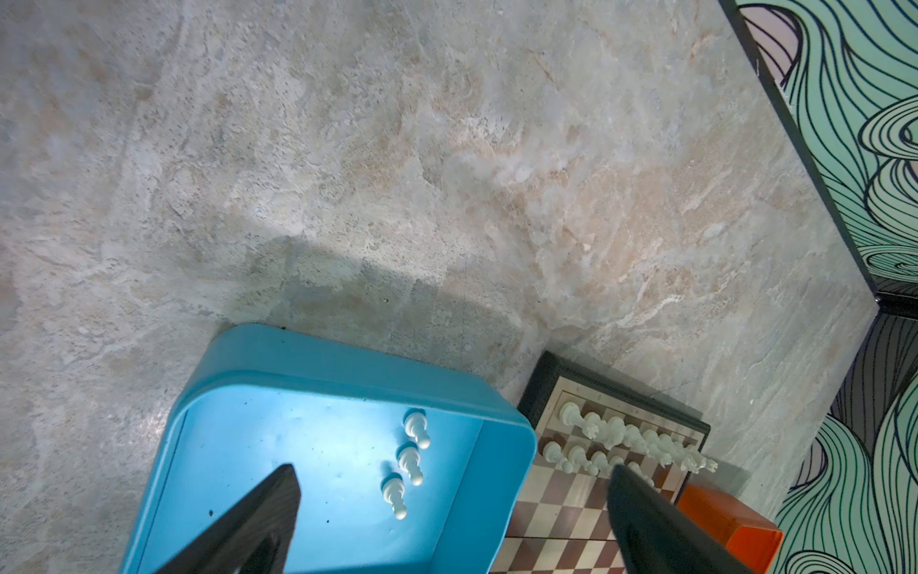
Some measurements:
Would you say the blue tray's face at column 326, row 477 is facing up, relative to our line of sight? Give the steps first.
Normal (right, down, forward): [0.43, 0.21, -0.88]
Result: No.

